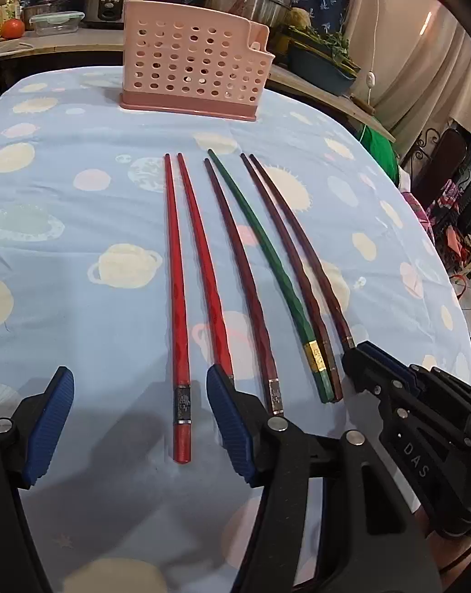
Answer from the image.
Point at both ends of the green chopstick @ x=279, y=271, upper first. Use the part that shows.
x=208, y=149 and x=328, y=402
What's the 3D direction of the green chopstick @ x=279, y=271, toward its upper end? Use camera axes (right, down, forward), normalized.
x=-0.34, y=-0.86, z=0.37
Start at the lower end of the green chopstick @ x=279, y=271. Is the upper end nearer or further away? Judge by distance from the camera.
further away
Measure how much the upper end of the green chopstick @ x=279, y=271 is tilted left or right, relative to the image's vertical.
left by 25 degrees
